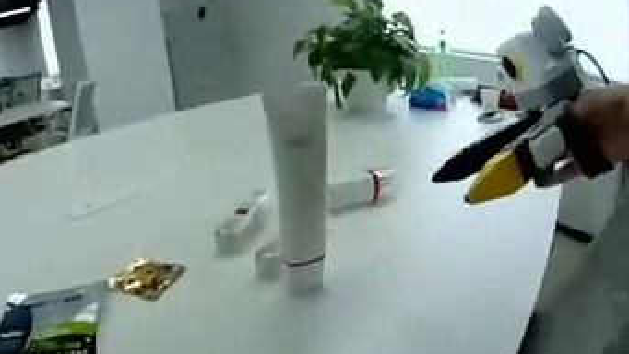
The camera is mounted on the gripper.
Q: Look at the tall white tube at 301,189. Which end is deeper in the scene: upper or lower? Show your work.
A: Ends: upper 293,85; lower 302,294
Axis, lower to upper (right, down, forward): (-0.03, -0.94, -0.33)
Result: The lower end.
